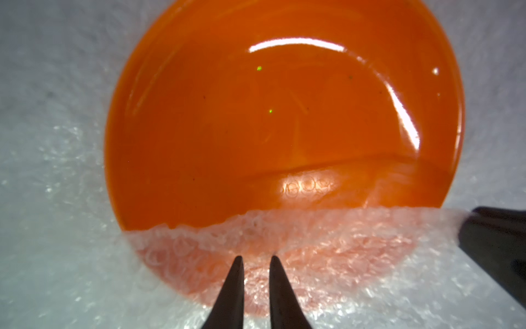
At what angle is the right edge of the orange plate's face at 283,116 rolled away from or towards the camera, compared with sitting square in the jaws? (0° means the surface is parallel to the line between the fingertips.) 5 deg away
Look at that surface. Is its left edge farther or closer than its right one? closer
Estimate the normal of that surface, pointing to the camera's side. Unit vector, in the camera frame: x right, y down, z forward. [0.11, 0.30, -0.95]
